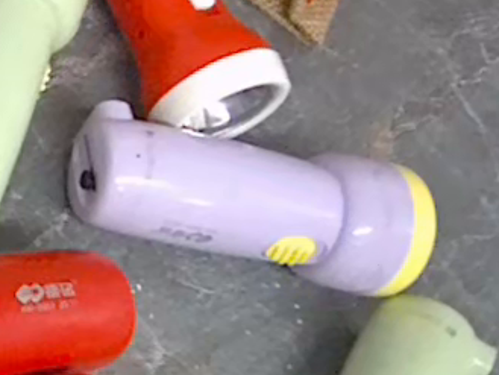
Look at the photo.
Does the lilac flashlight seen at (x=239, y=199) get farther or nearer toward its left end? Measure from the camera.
Nearer
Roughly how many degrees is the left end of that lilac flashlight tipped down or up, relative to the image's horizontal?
13 degrees up
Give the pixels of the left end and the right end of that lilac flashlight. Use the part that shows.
(x=69, y=159) and (x=432, y=245)
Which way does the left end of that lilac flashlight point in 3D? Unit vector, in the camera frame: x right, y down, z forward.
[-0.81, -0.19, -0.55]
